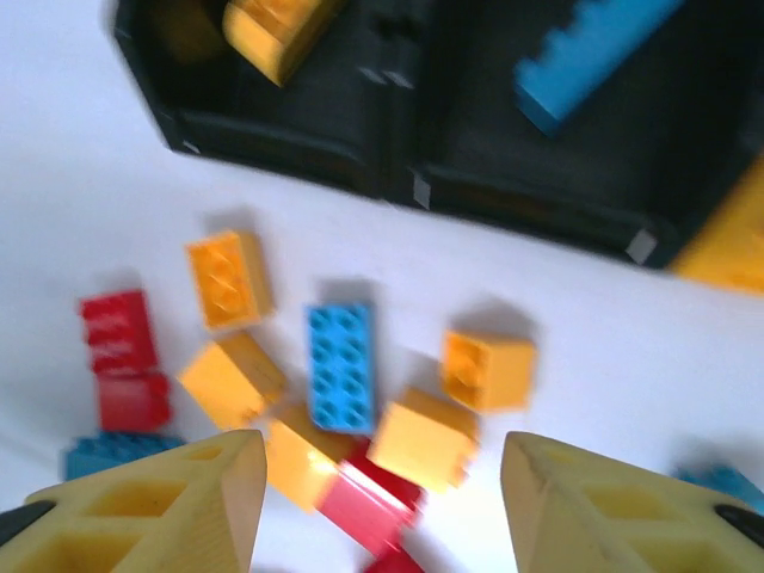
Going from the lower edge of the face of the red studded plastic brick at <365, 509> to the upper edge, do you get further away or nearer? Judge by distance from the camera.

Nearer.

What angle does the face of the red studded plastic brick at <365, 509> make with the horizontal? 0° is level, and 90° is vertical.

0°.

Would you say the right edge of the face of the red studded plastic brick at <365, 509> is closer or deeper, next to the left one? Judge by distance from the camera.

Closer.

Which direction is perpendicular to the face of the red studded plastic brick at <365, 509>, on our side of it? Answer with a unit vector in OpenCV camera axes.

x=-0.24, y=0.07, z=-0.97

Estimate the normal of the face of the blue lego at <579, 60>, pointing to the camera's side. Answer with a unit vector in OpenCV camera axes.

x=-0.25, y=0.07, z=-0.97

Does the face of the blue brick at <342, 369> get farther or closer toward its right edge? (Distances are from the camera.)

Closer.

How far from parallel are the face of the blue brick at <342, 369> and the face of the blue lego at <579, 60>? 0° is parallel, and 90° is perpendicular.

2°.

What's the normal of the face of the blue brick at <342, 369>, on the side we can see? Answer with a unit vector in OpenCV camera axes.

x=-0.23, y=0.03, z=-0.97

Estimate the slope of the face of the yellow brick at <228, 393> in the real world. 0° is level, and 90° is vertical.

1°.

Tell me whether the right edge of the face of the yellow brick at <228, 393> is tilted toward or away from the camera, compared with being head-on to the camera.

Toward.

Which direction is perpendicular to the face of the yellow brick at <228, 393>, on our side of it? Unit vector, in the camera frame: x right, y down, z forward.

x=-0.23, y=0.06, z=-0.97

